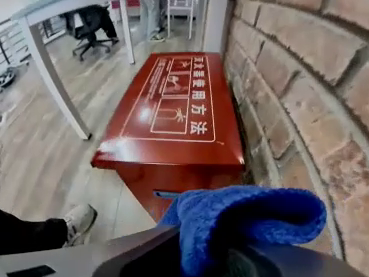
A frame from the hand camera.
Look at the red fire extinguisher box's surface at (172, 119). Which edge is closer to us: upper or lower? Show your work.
Normal (right, down, forward): (-0.04, -0.65, -0.75)
Result: lower
